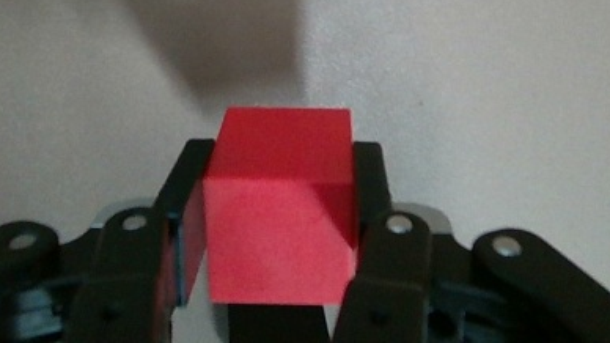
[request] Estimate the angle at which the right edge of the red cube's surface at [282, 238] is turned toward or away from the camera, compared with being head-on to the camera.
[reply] 6° toward
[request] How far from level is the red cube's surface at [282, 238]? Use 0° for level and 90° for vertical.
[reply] 13°
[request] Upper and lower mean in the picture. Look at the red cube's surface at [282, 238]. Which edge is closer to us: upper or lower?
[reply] upper
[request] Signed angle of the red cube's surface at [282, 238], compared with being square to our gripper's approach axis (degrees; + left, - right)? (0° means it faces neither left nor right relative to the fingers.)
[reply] 2
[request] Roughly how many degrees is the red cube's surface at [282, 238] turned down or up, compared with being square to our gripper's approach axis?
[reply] 5° down
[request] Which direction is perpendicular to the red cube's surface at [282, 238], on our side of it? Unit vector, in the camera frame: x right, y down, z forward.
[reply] x=-0.06, y=0.48, z=-0.88
